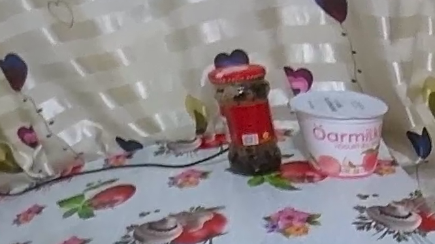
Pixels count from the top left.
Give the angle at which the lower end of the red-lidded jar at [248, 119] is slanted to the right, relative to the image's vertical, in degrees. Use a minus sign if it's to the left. 13
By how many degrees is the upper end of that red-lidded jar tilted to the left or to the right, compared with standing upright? left by 1°
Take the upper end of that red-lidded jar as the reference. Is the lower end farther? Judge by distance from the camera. yes
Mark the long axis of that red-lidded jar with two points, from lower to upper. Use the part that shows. [259, 174] and [235, 65]
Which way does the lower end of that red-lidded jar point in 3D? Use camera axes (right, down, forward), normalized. (0.21, 0.92, 0.32)
